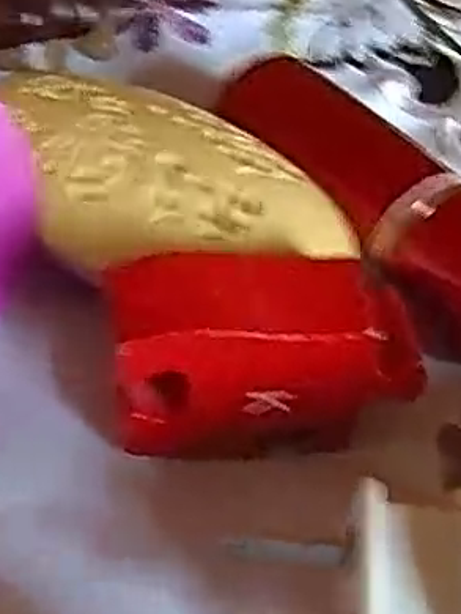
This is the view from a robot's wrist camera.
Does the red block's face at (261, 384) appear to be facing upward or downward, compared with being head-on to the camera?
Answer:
downward
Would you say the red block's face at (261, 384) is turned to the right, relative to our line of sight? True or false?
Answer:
true
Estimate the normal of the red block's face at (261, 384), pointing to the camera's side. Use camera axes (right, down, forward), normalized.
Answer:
(0.16, 0.72, -0.68)
